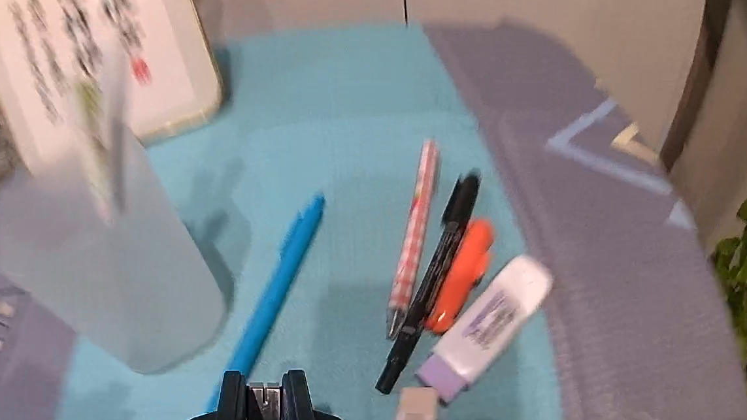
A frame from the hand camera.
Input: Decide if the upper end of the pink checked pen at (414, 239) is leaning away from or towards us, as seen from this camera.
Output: away
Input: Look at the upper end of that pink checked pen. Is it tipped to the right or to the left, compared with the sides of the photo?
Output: right
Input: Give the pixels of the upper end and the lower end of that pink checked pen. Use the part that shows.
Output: (432, 140) and (390, 338)
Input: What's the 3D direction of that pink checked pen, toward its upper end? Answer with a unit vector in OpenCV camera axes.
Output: [0.22, -0.73, 0.65]
